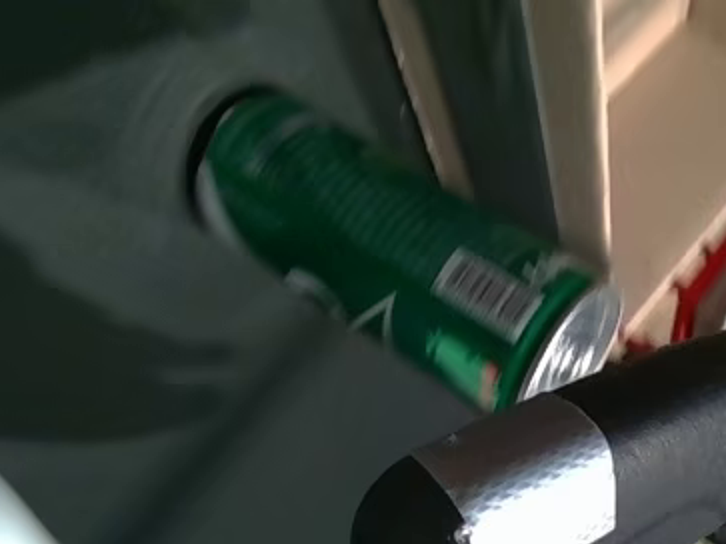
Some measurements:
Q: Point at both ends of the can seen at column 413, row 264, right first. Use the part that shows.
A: column 594, row 376 and column 201, row 134
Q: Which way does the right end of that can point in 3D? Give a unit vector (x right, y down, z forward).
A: [0.72, 0.44, -0.54]
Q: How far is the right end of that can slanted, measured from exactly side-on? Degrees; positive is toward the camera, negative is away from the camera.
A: 32
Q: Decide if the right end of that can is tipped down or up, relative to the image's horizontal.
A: down
